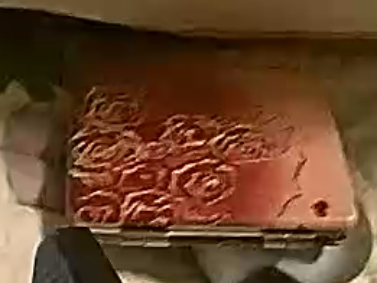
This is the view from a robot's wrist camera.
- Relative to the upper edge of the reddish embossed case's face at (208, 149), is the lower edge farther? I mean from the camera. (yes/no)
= no
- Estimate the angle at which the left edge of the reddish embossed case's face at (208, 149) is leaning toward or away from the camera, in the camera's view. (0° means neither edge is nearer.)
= toward the camera by 13 degrees
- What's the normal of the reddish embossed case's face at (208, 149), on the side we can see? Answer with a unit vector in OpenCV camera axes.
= [0.17, -0.53, -0.83]
